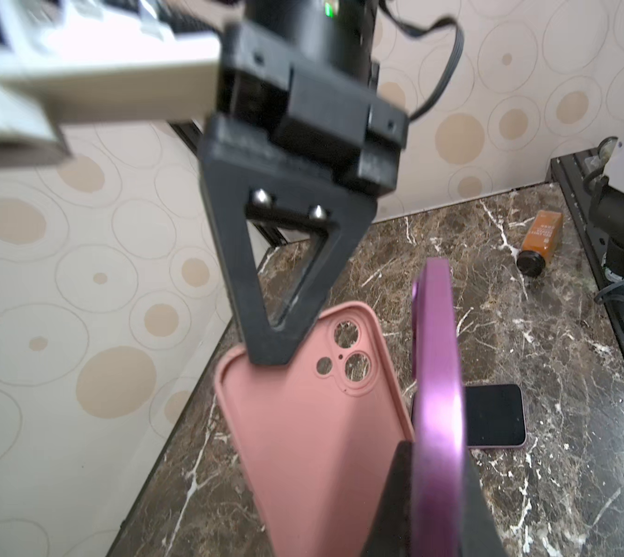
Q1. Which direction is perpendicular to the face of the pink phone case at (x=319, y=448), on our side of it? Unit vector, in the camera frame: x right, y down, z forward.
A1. [0.23, -0.18, -0.96]

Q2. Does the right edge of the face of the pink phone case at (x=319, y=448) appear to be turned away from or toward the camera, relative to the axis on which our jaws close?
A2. away

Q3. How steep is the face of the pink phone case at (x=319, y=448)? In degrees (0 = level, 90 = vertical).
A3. 58°

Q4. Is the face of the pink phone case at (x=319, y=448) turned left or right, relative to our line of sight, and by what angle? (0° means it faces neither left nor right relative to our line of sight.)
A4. 16° right

